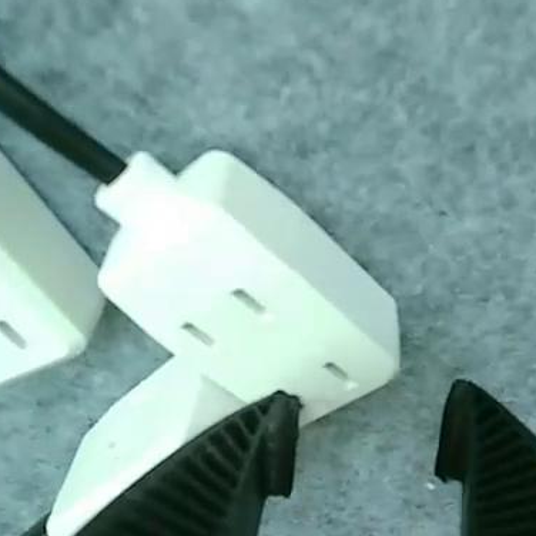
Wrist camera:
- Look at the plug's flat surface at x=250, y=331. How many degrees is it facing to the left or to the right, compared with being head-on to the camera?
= 7 degrees left
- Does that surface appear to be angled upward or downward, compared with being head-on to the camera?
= Down
